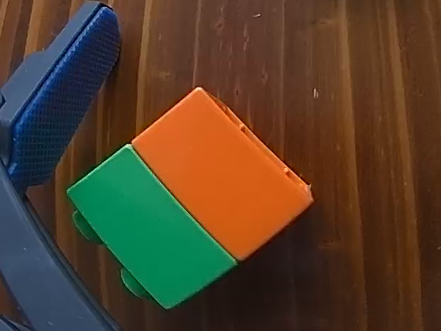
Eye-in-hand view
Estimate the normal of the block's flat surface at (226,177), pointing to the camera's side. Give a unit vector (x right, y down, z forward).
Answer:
x=-0.16, y=-0.01, z=-0.99
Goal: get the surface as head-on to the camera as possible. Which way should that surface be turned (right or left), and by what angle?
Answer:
turn it 8 degrees right
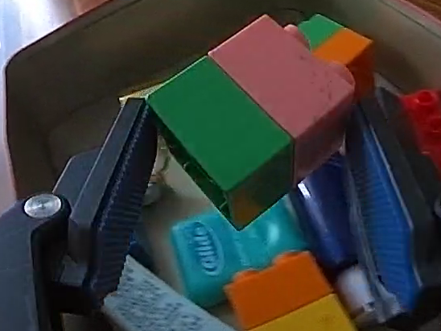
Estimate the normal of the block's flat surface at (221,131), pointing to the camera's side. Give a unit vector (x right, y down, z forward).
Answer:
x=-0.08, y=-0.40, z=-0.91
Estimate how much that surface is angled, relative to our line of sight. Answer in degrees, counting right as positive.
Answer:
-5
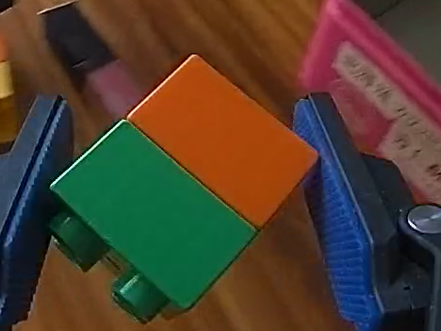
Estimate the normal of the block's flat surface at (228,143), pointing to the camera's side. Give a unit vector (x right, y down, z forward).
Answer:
x=0.19, y=-0.32, z=-0.93
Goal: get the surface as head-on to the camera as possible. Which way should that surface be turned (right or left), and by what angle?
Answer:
turn it 12 degrees left
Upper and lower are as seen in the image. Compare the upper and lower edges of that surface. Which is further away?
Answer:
upper
